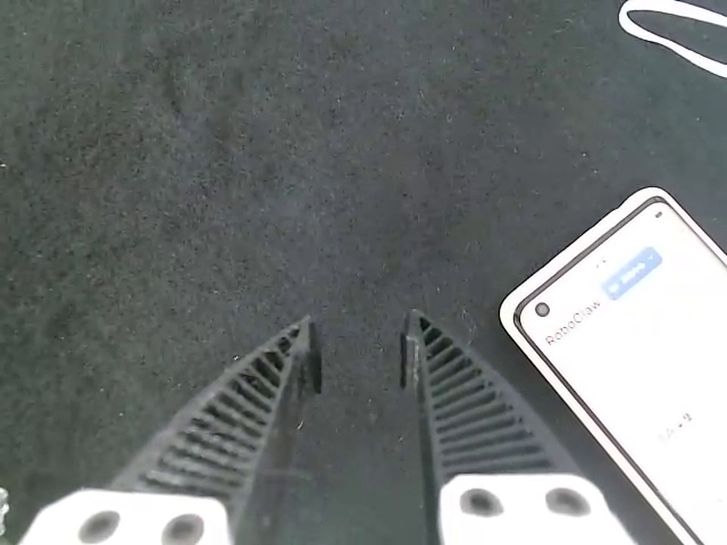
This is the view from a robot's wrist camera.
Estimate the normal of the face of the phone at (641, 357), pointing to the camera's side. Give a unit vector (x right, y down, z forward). x=-0.02, y=-0.13, z=-0.99
